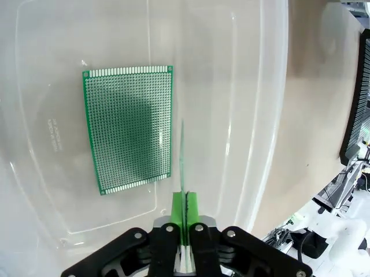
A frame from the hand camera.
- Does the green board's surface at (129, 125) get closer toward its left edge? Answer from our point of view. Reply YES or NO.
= YES
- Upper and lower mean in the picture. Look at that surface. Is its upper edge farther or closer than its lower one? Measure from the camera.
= closer
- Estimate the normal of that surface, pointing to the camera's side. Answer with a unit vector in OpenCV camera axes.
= x=0.50, y=0.37, z=-0.78
